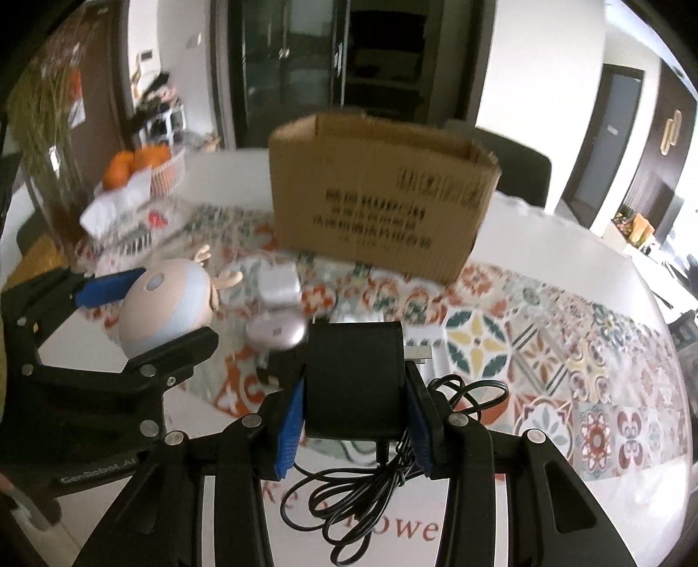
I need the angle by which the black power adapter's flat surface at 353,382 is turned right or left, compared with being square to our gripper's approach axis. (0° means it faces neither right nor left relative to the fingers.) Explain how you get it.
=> Normal (right, down, forward): (-0.05, -0.47, -0.88)
Fingers: (0.01, -0.20, 0.98)
Result: 3 degrees left
